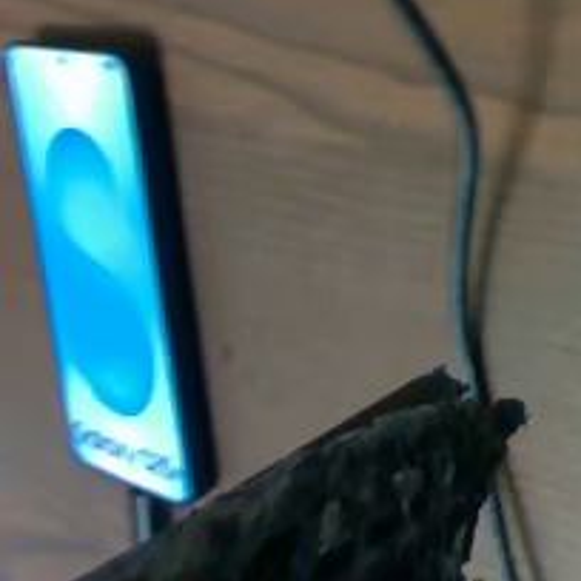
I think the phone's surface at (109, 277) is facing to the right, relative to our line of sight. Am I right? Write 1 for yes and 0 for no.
0
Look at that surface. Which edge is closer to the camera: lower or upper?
Upper
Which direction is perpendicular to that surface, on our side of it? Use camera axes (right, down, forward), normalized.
(-0.82, 0.30, -0.48)
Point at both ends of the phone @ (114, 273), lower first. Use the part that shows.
(151, 513) and (77, 38)
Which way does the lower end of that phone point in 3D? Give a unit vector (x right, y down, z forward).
(0.15, 0.94, 0.32)
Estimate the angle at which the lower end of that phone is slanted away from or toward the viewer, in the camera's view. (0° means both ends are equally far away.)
Away by 17 degrees
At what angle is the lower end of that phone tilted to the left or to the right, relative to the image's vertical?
Right by 9 degrees
